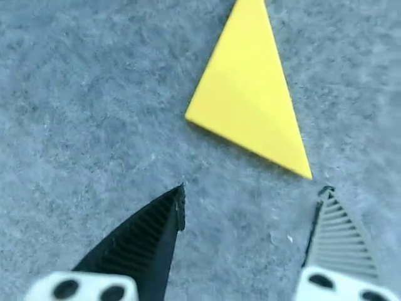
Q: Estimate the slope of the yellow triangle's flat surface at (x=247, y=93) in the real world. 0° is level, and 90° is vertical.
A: 2°.
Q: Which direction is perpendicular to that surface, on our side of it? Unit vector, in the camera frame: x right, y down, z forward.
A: [-0.11, 0.24, -0.97]
